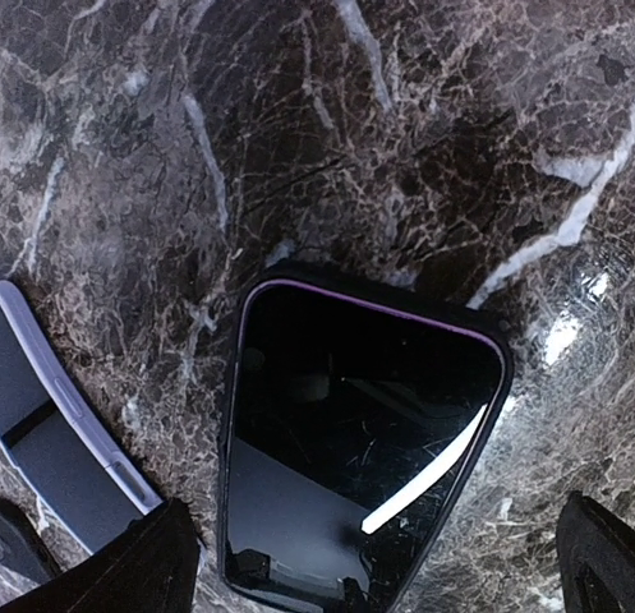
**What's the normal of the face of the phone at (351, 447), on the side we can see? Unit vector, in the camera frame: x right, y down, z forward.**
(-0.24, 0.33, -0.91)

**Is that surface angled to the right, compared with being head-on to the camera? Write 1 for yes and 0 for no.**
0

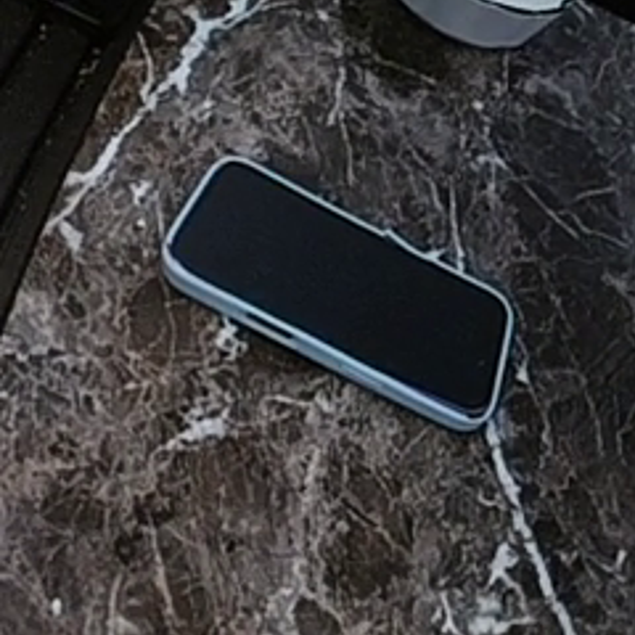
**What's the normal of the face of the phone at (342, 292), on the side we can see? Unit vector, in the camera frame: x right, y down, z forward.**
(0.28, -0.53, -0.80)

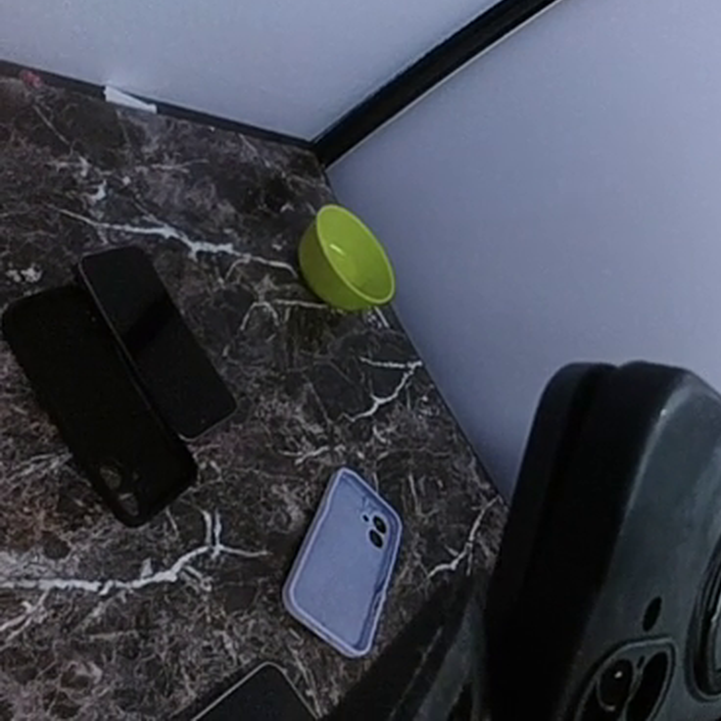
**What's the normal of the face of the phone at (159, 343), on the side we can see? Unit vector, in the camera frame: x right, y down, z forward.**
(0.71, -0.49, -0.50)

